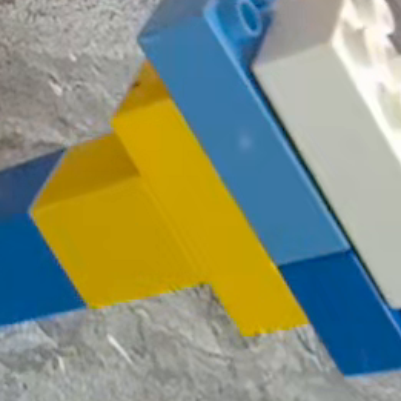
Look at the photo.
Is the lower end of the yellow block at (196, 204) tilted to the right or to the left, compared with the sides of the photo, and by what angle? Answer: to the right by 31 degrees
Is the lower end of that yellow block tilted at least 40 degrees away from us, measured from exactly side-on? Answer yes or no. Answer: no
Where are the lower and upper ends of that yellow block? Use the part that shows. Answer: (279, 340) and (121, 80)
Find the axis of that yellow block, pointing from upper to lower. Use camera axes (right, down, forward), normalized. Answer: (0.49, 0.80, 0.33)
